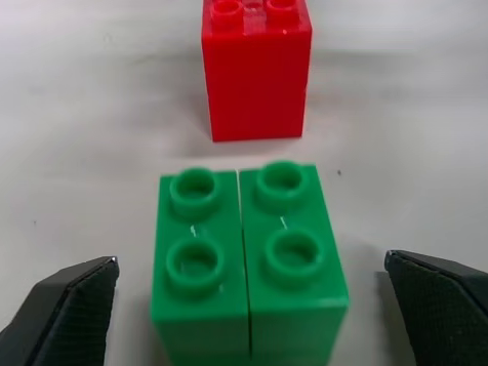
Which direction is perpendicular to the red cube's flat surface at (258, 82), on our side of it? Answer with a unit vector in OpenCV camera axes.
(0.02, 0.69, -0.72)
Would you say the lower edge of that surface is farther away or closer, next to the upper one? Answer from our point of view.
farther away
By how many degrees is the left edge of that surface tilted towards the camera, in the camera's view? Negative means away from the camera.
4
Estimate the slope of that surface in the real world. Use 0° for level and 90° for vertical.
89 degrees
